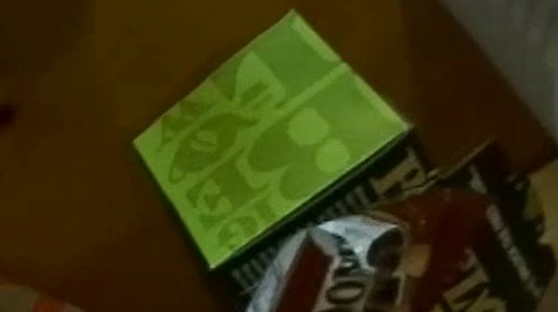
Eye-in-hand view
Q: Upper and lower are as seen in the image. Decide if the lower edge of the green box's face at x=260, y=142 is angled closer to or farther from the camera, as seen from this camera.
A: closer
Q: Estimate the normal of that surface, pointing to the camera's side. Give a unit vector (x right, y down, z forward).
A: [-0.44, -0.60, -0.67]
